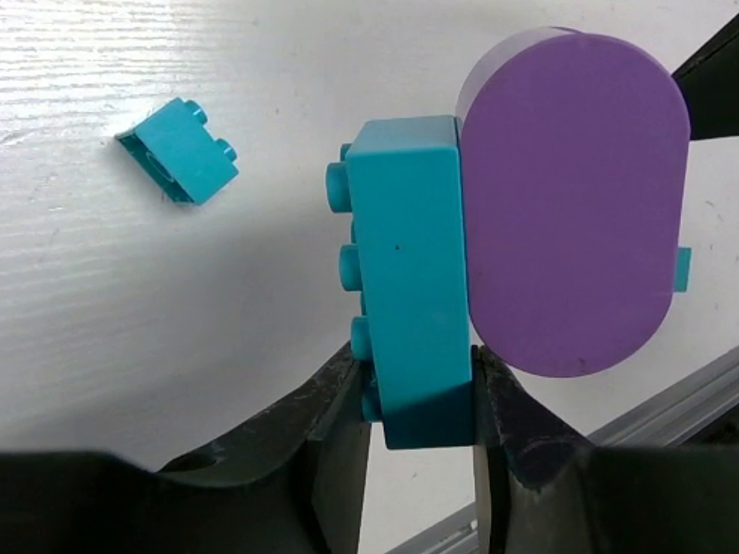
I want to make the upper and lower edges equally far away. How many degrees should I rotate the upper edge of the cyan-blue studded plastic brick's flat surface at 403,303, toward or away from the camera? Turn it 28 degrees away from the camera.
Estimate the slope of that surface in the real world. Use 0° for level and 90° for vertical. 42 degrees.
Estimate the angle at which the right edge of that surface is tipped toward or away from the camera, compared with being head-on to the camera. 4 degrees toward.
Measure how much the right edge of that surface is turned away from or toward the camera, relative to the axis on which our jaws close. 0 degrees.
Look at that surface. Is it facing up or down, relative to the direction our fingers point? Up.
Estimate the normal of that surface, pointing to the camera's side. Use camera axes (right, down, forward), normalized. x=-0.12, y=0.43, z=-0.89
